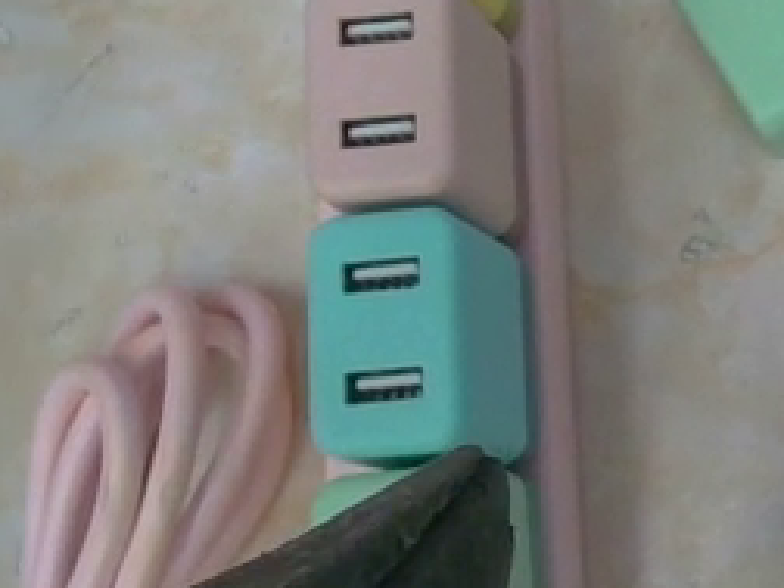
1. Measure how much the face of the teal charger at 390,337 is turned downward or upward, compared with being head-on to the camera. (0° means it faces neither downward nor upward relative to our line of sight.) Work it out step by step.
Normal (right, down, forward): [-0.37, -0.17, -0.91]
Result: 8° up.
